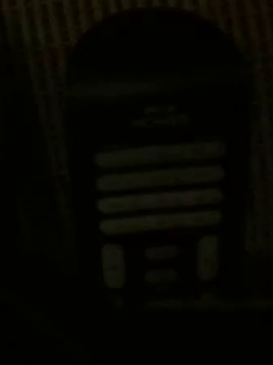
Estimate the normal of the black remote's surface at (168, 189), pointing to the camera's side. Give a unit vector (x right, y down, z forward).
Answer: [0.17, 0.55, -0.82]
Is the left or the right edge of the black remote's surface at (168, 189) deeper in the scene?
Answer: right
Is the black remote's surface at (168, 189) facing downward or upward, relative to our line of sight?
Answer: down
